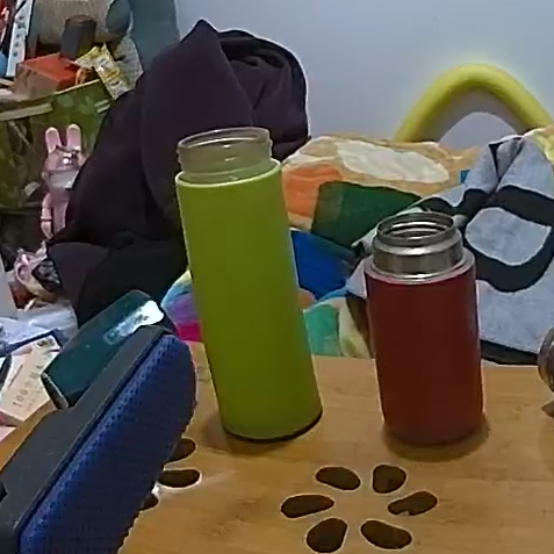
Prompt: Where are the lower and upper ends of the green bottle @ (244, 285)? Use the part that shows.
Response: (274, 439) and (222, 129)

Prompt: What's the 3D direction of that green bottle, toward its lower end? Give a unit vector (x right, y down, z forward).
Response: x=0.13, y=0.92, z=0.36

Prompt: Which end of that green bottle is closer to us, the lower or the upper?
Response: The upper end.

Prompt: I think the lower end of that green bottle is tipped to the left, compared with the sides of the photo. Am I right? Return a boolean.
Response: False

